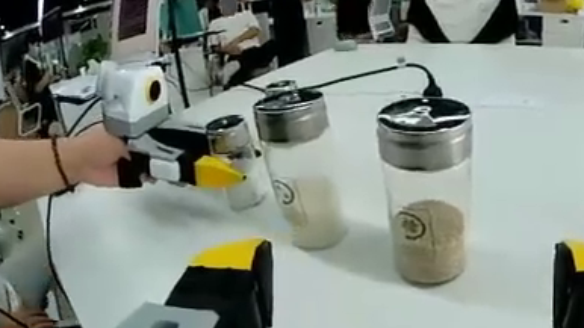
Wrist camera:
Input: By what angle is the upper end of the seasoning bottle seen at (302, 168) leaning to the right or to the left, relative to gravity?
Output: 2° to the right.
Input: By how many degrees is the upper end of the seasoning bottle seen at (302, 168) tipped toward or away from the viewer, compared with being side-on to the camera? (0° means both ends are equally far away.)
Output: 27° toward the viewer.
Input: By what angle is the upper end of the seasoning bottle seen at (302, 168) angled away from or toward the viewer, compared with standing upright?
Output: 3° away from the viewer.
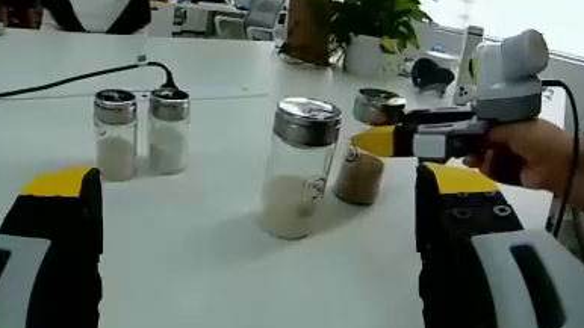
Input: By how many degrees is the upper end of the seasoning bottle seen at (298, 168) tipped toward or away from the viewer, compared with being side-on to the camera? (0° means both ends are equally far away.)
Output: 31° toward the viewer.
